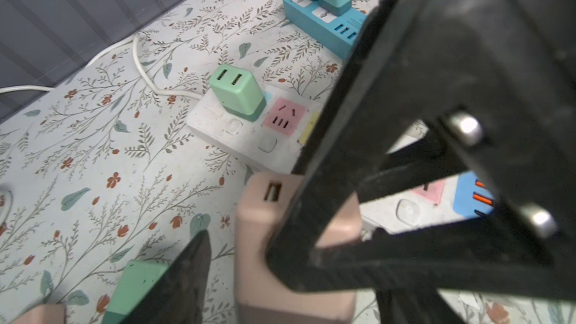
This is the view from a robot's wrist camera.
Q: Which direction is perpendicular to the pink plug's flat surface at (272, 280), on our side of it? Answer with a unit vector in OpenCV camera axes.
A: (-0.17, 0.37, -0.91)
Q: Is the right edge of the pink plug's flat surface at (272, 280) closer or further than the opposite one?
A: closer
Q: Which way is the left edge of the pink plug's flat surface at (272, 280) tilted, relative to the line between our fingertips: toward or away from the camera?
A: away
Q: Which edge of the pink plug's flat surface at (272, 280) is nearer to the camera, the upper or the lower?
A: upper
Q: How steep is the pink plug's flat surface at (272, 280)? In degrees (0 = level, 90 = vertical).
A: 46°
